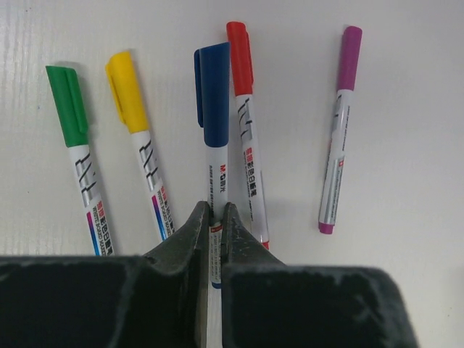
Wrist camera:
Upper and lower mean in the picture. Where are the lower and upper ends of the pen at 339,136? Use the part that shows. 325,233 and 354,26
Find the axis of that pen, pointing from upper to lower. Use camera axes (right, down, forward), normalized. [-0.11, 0.99, 0.07]
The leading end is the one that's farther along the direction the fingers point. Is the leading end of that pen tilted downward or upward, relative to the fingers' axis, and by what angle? upward by 45°
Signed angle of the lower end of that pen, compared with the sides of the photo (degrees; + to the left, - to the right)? 8
